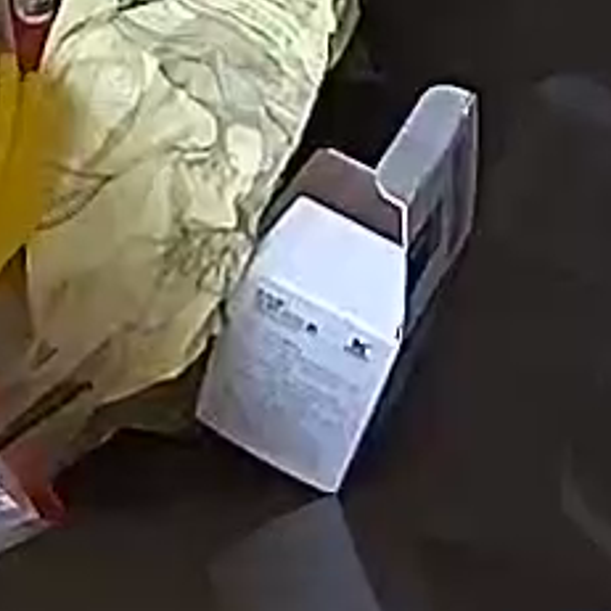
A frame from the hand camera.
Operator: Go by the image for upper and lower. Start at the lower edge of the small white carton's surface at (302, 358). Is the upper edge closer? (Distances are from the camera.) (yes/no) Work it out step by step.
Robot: Normal (right, down, forward): [-0.45, 0.64, -0.62]
Result: yes
